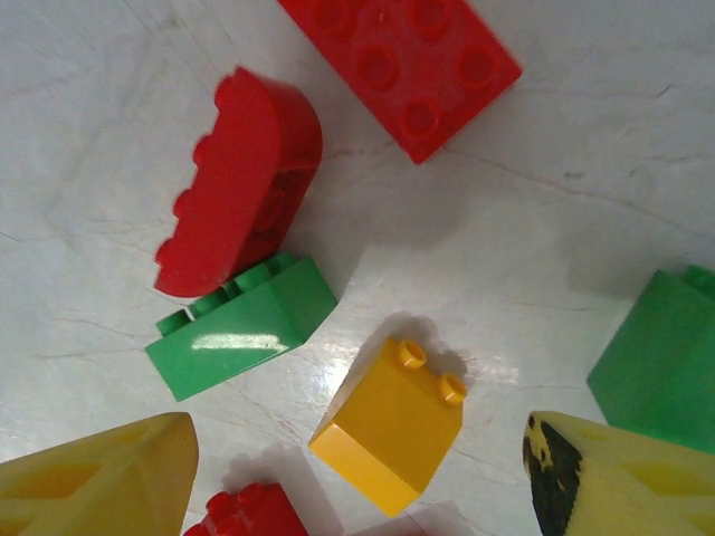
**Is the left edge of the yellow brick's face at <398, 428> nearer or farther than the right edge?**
Nearer

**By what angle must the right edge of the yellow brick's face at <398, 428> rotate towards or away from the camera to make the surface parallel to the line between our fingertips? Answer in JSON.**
{"turn": "towards", "degrees": 16}

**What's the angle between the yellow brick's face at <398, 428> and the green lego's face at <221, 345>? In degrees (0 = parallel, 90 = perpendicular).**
48°

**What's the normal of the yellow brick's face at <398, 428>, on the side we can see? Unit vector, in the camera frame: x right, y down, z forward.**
x=0.27, y=-0.38, z=-0.88

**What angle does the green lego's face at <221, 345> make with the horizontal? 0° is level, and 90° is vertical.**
1°

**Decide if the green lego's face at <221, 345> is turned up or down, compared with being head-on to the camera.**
Down

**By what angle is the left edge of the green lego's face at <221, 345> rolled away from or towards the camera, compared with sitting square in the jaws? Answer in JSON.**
{"direction": "away", "degrees": 15}

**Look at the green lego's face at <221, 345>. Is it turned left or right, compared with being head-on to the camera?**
Left

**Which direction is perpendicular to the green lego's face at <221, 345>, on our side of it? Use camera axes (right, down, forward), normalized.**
x=-0.25, y=0.24, z=-0.94

